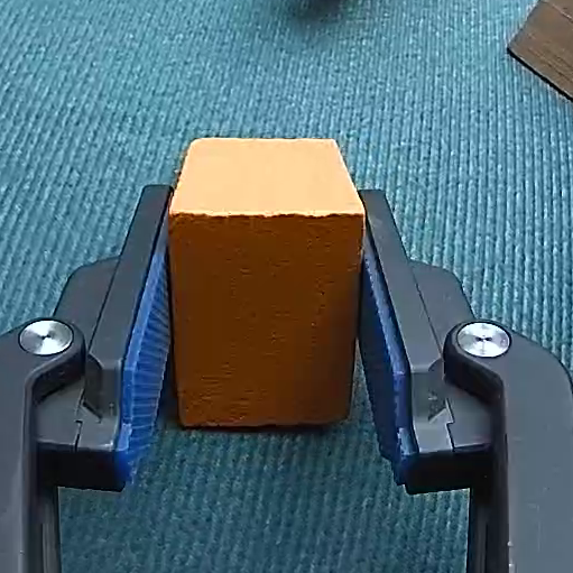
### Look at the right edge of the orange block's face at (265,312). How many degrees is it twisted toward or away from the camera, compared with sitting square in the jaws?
Away by 1 deg

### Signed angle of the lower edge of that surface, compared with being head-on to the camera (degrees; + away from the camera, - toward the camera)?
30

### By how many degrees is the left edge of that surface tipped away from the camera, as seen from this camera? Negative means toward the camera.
-2

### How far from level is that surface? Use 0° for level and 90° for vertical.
46 deg

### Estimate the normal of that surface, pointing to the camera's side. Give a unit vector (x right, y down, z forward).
x=0.06, y=0.47, z=-0.88

